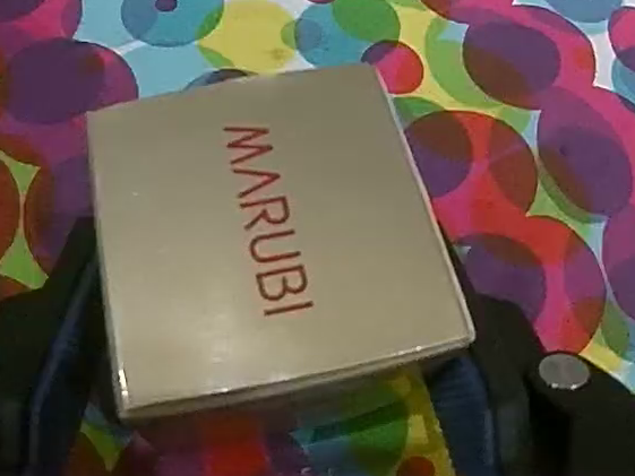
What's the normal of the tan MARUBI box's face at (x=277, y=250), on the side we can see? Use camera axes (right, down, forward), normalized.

(0.06, -0.39, -0.92)

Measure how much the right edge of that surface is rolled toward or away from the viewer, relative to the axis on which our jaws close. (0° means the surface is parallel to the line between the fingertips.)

toward by 1 degree

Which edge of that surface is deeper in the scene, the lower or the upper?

upper

